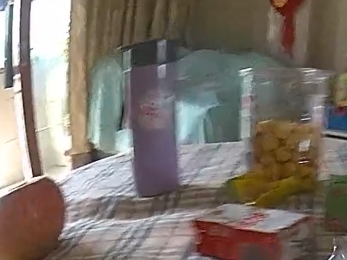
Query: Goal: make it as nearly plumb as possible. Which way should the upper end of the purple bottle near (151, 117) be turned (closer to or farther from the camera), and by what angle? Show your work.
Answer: Ends: upper (150, 40); lower (158, 195)
Axis, lower to upper (right, down, forward): [-0.10, -0.99, -0.06]
Up: [-0.11, -0.98, -0.15]
Result: Turn it 5 degrees closer to the camera.
